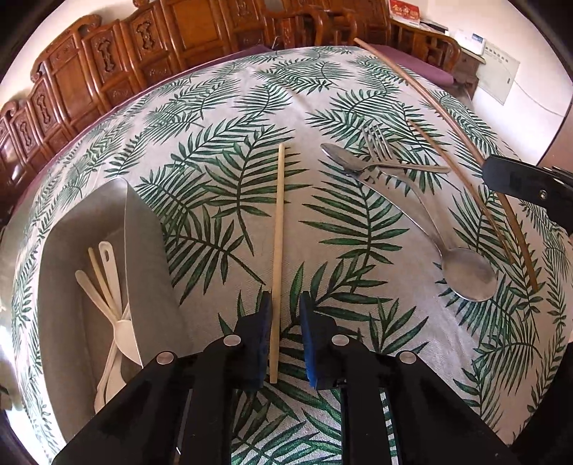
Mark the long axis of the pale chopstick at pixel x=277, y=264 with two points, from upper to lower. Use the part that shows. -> x=283, y=143 and x=273, y=383
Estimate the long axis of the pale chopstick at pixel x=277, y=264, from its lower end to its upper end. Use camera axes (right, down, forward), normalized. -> [0.02, -0.88, 0.47]
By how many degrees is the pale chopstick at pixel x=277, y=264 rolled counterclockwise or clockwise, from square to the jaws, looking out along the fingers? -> 2 deg clockwise
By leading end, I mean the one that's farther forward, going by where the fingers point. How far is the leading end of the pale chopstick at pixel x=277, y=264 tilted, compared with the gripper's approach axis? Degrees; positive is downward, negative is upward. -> -49
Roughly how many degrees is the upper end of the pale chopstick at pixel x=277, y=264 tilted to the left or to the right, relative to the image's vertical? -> 2 deg to the right
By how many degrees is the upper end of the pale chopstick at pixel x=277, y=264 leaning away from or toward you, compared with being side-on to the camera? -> 27 deg away from me
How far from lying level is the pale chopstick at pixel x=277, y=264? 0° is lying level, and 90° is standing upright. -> 1 deg
